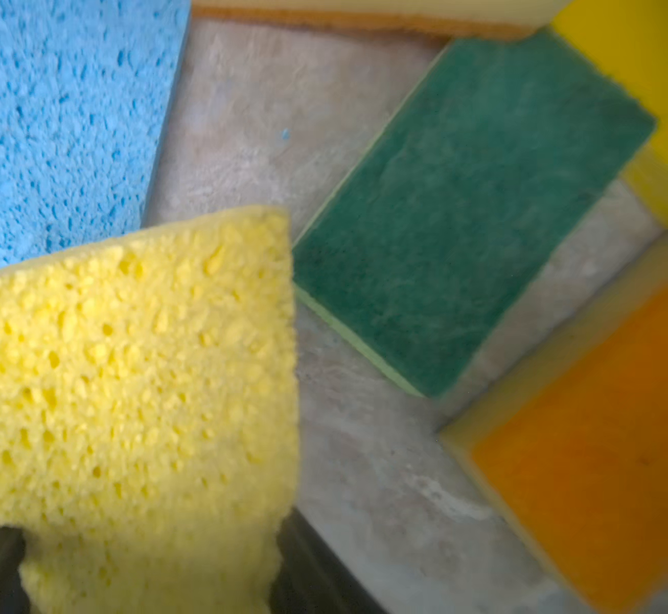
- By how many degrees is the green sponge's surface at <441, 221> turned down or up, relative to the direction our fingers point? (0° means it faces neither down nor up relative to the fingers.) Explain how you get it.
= Normal (right, down, forward): (0.43, 0.00, -0.90)
Fingers: (-0.43, -0.45, 0.78)
Result: 27 degrees up.
